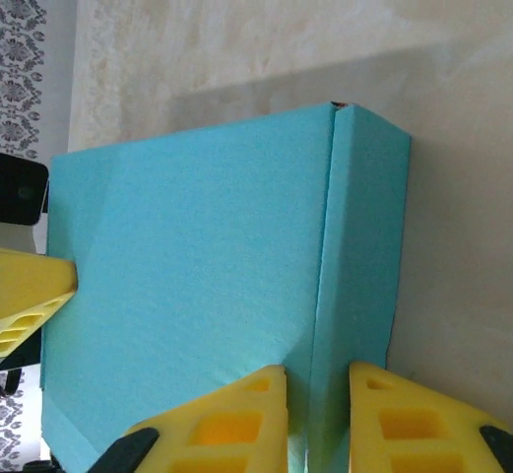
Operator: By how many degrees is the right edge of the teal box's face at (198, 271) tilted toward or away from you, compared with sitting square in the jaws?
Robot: 40 deg toward me
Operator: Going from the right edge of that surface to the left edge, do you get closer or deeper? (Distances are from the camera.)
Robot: Deeper
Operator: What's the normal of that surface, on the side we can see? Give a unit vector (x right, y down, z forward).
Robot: x=-0.75, y=-0.03, z=-0.66
